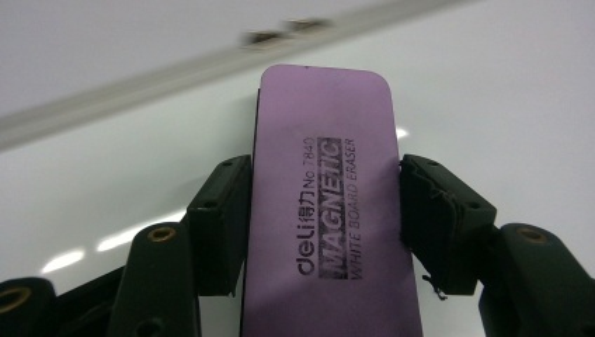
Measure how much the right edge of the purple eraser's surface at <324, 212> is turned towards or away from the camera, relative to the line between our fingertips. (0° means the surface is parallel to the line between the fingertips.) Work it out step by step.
Normal (right, down, forward): (0.10, -0.41, -0.91)
Line between the fingertips: (1.00, 0.00, 0.00)
Result: 6° away.
